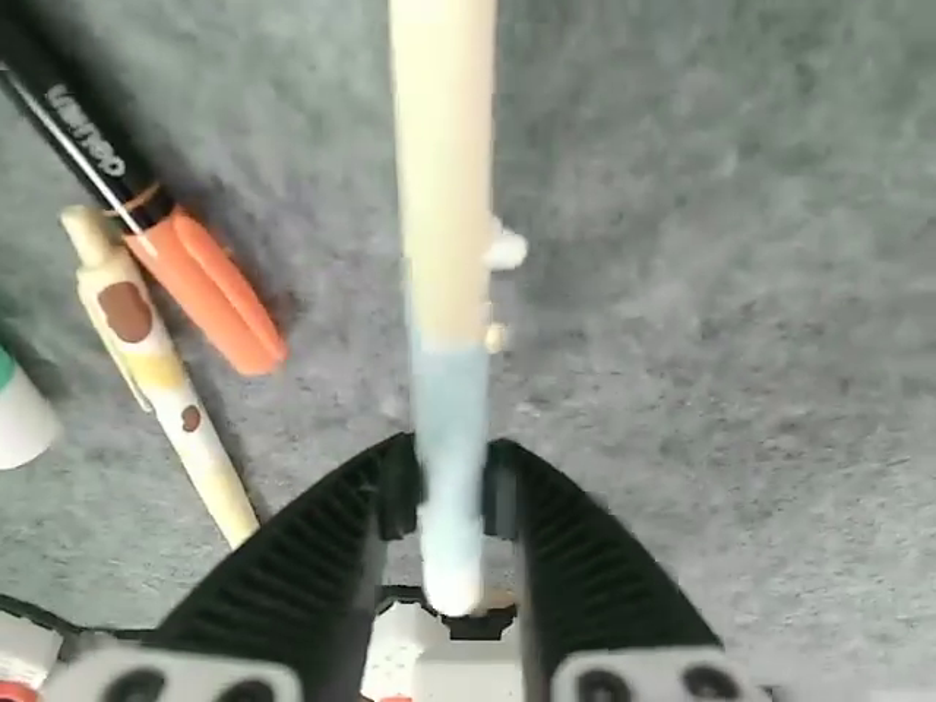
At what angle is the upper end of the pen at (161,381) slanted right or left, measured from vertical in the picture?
28° left.
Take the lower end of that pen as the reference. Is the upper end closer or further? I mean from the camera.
Closer.
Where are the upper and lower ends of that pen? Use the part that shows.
(68,208) and (246,540)
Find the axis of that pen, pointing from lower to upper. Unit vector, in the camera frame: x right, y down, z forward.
(-0.02, -0.69, -0.73)
